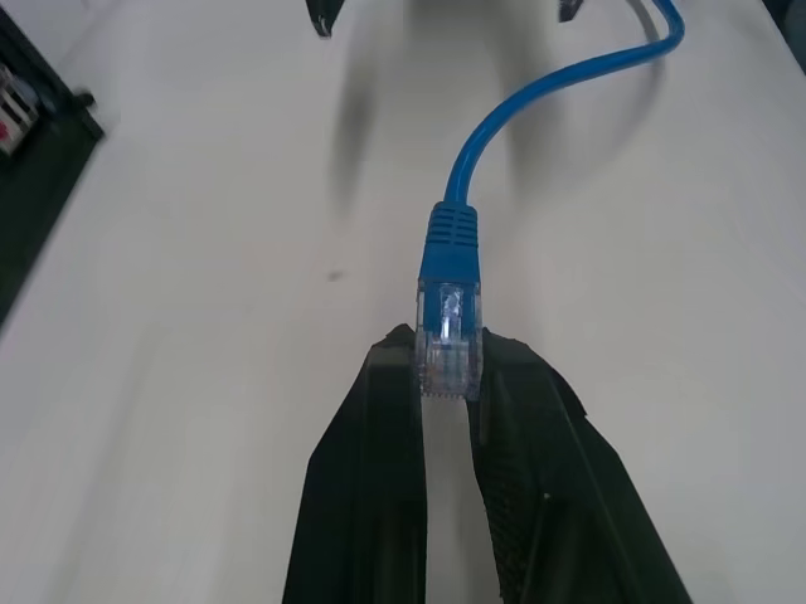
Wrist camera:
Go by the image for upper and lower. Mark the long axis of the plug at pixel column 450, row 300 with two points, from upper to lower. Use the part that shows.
column 454, row 202 and column 445, row 398
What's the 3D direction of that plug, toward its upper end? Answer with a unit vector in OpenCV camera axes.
x=0.09, y=-0.85, z=0.52
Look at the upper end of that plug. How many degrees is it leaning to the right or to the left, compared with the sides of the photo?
right by 3°
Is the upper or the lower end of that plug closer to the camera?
lower
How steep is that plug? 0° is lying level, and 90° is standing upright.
1°
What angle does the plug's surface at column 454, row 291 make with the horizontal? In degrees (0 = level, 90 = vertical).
15°
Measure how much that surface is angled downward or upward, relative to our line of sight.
up by 33°
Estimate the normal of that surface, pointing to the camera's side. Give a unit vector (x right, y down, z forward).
x=0.05, y=-0.52, z=-0.85
